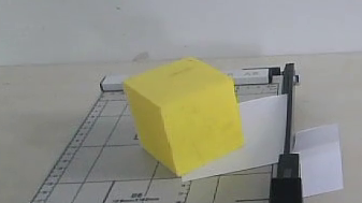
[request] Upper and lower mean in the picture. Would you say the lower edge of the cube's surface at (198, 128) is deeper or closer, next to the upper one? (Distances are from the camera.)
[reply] deeper
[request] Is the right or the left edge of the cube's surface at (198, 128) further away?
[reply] right
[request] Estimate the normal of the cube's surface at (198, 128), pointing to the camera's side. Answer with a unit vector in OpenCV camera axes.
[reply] x=0.48, y=0.32, z=-0.82
